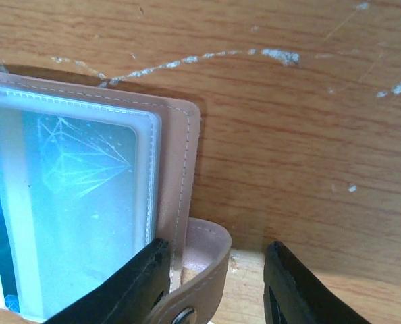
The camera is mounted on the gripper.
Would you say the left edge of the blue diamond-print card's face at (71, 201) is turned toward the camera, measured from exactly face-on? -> no
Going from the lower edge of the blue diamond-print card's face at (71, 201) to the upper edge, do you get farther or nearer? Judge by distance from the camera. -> nearer
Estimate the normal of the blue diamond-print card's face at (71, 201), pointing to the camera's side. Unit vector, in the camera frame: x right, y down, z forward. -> (-0.17, 0.32, -0.93)
